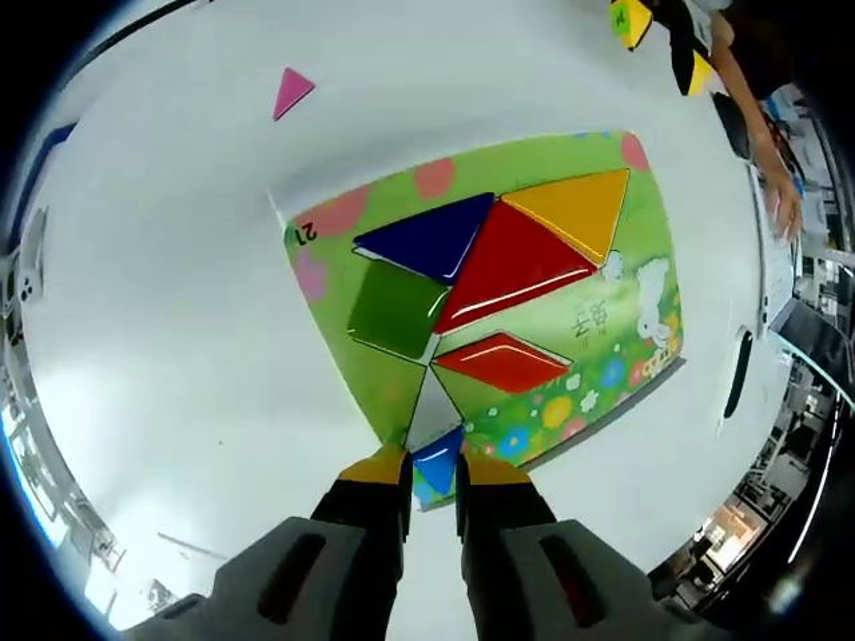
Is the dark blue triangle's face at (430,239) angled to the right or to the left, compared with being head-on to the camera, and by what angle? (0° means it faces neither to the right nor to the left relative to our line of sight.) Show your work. Normal (right, down, forward): (0.11, 0.17, -0.98)
Result: 7° to the right.
